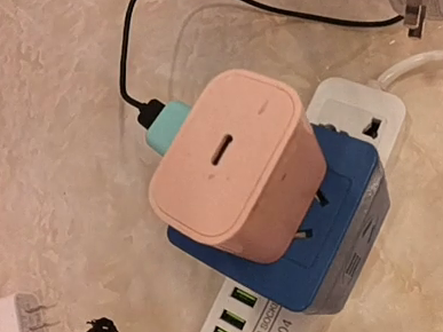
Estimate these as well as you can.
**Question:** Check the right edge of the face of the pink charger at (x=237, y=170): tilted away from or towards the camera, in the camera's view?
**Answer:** Towards.

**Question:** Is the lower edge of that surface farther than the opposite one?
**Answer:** No.

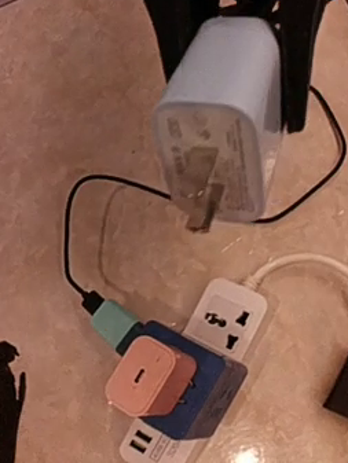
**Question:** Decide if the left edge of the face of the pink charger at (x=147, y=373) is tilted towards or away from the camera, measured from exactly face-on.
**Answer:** Away.

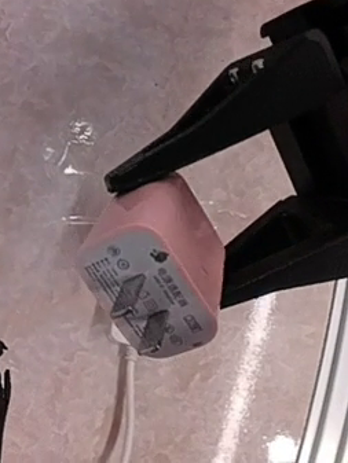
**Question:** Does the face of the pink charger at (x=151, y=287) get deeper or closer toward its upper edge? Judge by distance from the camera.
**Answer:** Closer.

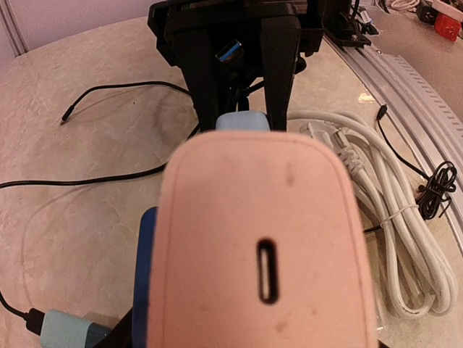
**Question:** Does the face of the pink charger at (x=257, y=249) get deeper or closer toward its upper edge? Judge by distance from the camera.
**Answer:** Deeper.

